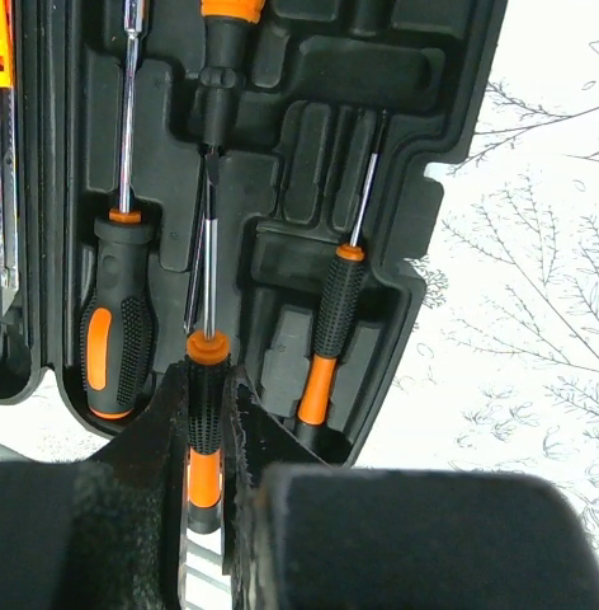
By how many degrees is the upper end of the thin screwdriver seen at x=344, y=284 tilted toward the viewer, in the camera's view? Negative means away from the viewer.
18
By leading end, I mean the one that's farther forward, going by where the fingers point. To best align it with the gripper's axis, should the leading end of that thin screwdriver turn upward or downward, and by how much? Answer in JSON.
{"turn": "down", "degrees": 62}
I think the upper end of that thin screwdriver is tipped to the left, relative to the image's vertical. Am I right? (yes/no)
no
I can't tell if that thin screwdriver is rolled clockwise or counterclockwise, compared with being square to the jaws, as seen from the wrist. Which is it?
CW
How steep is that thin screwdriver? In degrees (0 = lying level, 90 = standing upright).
0°
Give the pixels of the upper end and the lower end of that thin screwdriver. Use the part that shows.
x=386, y=112 and x=303, y=445
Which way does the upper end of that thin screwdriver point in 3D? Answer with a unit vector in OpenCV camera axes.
[0.20, -0.92, -0.34]
